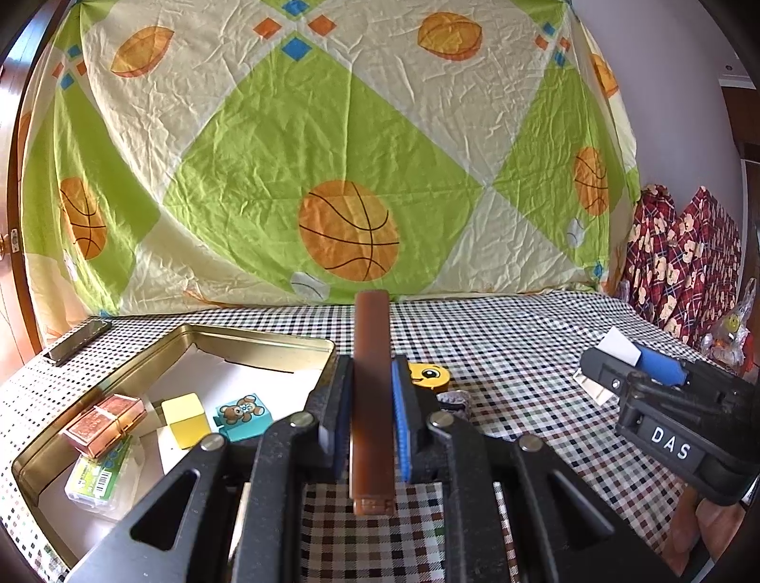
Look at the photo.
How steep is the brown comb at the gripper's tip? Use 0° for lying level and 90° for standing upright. 32 degrees
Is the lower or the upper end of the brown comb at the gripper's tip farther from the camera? Upper
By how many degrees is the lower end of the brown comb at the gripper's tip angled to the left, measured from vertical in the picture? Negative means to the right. 0
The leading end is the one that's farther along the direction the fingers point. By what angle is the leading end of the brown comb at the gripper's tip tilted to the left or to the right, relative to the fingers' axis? 0 degrees
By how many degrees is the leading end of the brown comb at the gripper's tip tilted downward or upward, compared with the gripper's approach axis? 36 degrees up
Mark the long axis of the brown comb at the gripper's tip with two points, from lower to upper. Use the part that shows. (x=372, y=515) and (x=372, y=290)
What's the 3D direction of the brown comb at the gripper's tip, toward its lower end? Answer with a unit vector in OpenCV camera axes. [0.02, 0.78, -0.63]
